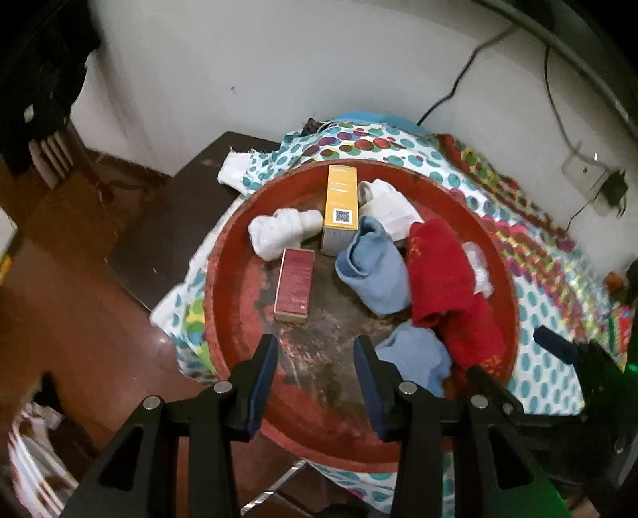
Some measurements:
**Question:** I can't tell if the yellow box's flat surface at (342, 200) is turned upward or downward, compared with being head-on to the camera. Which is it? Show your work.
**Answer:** Normal (right, down, forward): [0.06, -0.48, -0.88]
Result: Up.

